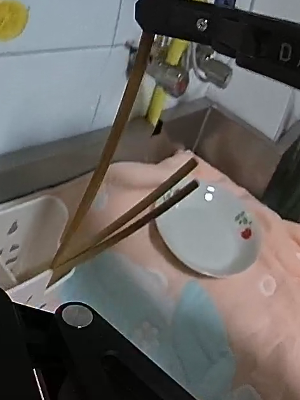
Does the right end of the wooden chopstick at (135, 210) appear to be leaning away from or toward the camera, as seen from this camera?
Toward
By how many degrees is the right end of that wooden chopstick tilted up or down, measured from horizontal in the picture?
38° up
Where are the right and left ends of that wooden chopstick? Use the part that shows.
(196, 159) and (69, 257)
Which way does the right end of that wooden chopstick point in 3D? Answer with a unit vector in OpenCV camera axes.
(0.77, -0.56, -0.29)
